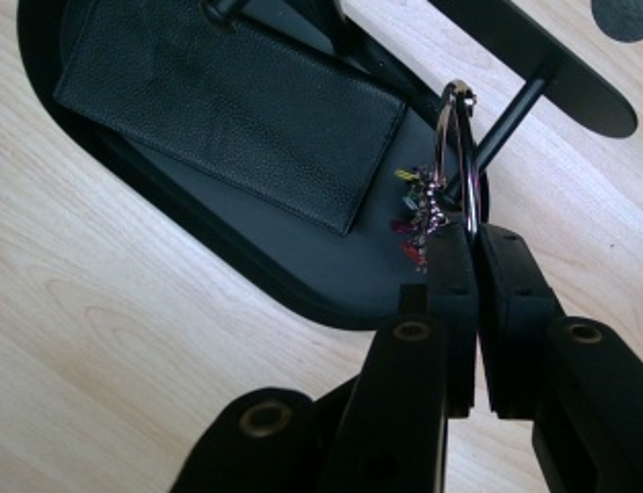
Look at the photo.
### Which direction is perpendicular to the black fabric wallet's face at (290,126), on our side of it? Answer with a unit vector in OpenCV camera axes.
[-0.19, 0.07, -0.98]

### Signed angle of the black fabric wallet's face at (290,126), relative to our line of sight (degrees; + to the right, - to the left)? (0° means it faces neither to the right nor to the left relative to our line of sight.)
-15

